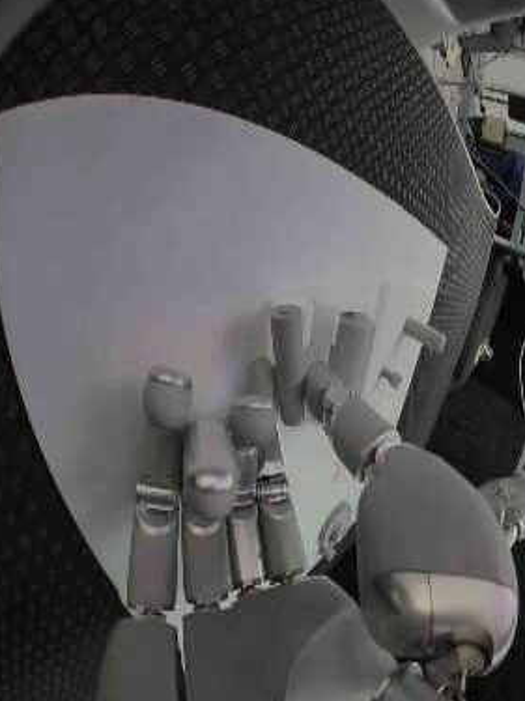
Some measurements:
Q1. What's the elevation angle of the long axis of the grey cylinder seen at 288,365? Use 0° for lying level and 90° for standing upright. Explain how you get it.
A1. Ends: upper 284,305; lower 293,424
Axis, lower to upper (right, down, forward): x=-0.14, y=-0.87, z=-0.47
Up: x=0.59, y=0.32, z=-0.74
Result: 1°

